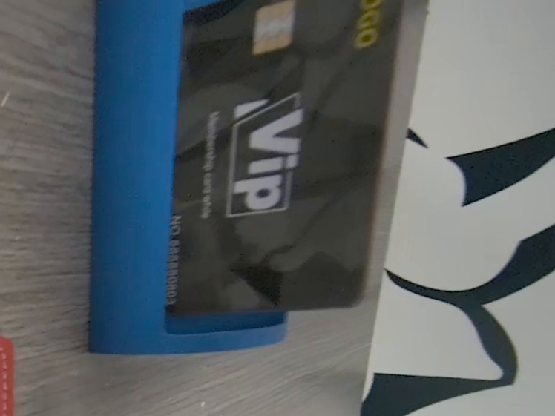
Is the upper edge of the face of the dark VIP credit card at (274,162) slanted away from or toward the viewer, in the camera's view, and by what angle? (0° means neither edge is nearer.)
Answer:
6° away.
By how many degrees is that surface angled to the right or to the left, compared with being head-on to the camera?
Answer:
10° right.
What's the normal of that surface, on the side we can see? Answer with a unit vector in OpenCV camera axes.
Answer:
x=0.18, y=-0.03, z=-0.98
